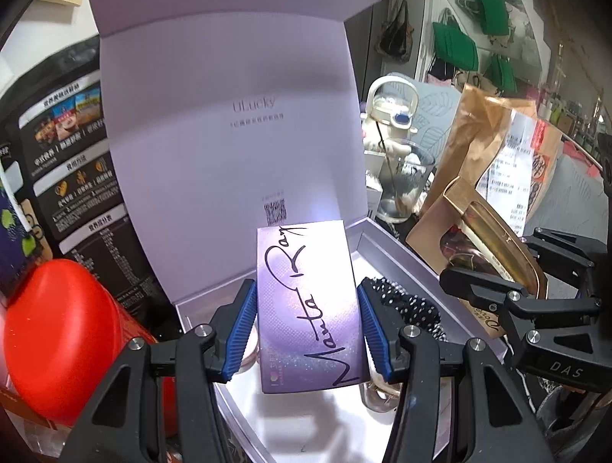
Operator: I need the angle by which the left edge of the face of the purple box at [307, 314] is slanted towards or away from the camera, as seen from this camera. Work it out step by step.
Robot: Normal (right, down, forward): x=0.03, y=-0.49, z=-0.87
Result: 2° towards the camera
